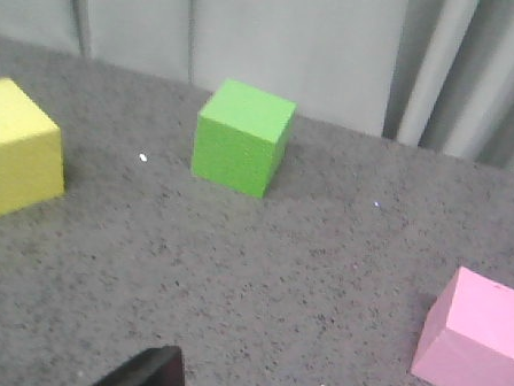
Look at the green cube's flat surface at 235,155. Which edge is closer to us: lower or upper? The upper edge.
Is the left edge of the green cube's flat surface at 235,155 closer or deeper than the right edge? Deeper.
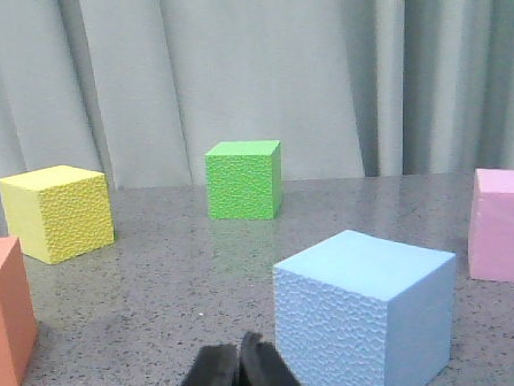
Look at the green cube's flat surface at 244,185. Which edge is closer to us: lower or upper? The upper edge.
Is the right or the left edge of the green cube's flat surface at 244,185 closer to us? The right edge.
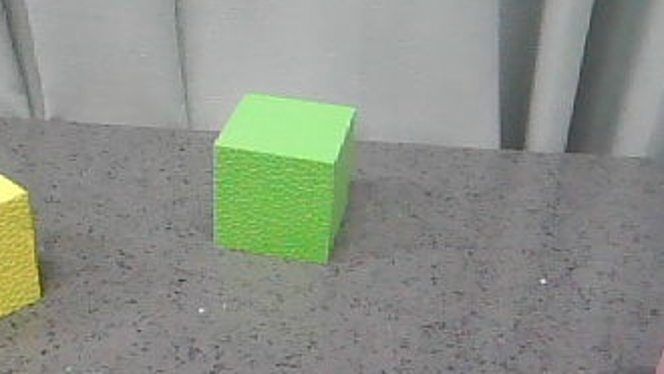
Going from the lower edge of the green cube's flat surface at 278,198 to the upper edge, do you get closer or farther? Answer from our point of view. Closer.
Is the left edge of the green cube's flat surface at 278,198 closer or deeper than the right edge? Deeper.
